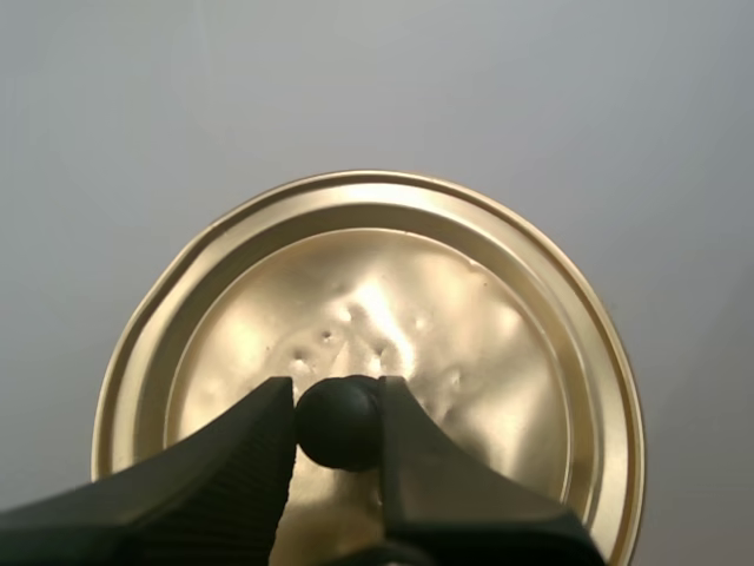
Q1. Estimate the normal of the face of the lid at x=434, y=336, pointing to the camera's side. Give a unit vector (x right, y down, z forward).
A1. [-0.13, -0.15, -0.98]

